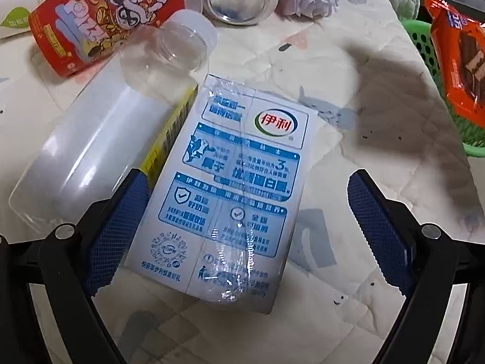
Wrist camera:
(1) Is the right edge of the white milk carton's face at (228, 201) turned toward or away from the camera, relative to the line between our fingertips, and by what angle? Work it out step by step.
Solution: Normal (right, down, forward): [0.14, -0.32, -0.94]
Line between the fingertips: [1.00, 0.01, -0.01]
Result: 8° away from the camera.
